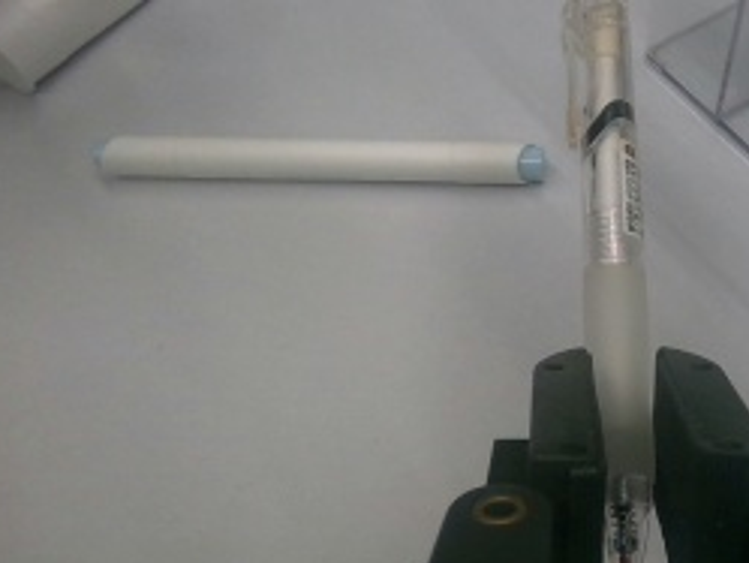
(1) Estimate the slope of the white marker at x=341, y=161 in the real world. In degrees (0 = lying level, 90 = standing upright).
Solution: 1 deg
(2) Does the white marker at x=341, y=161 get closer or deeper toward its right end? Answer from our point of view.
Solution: Closer
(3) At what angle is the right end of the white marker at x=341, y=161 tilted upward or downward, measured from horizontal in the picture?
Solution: Down by 1 deg
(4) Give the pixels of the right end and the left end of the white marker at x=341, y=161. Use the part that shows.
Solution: x=545, y=164 and x=98, y=158
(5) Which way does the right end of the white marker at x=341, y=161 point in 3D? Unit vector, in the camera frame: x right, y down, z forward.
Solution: [0.95, 0.01, -0.32]
